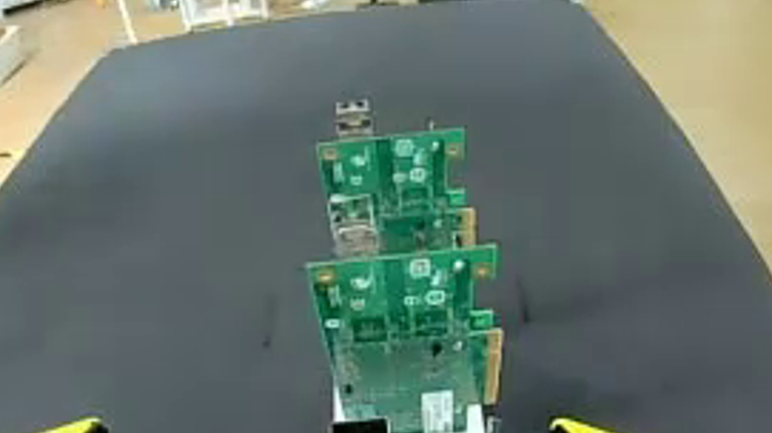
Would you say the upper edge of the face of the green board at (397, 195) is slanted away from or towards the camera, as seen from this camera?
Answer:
Towards.
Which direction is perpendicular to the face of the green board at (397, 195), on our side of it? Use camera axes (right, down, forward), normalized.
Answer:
(0.05, 0.67, -0.74)
